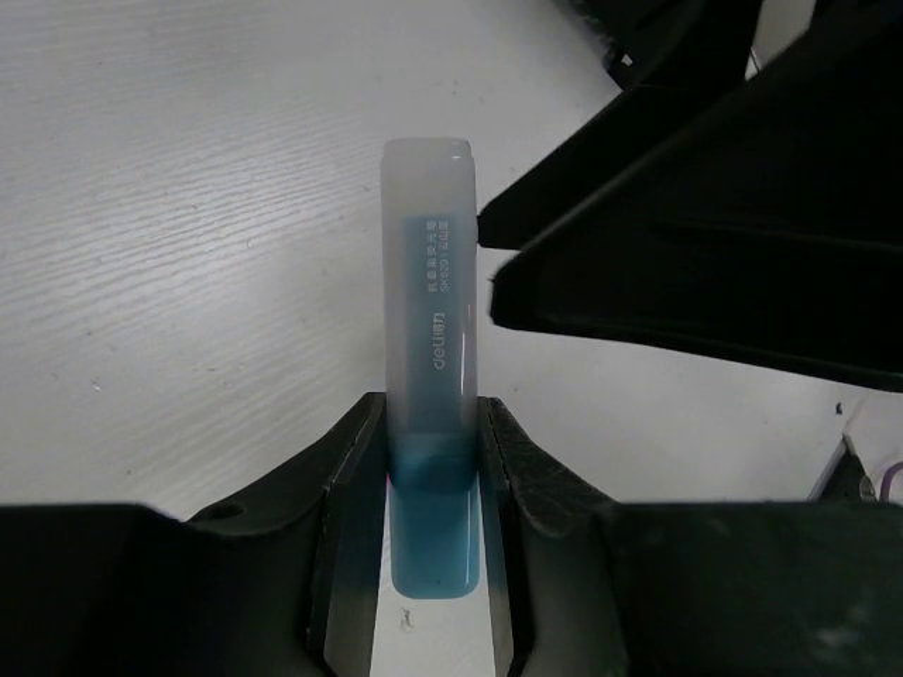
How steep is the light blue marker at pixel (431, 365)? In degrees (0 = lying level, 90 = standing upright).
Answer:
12 deg
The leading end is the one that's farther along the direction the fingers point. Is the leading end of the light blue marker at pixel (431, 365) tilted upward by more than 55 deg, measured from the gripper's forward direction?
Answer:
no
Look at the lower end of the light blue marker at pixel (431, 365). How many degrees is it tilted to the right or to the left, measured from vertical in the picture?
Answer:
1 deg to the right
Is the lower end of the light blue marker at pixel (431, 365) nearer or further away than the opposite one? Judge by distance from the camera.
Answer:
further away
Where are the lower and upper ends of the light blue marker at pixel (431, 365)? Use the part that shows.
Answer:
(436, 598) and (427, 138)
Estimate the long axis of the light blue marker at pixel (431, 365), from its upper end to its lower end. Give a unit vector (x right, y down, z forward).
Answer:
[0.02, 1.00, 0.08]
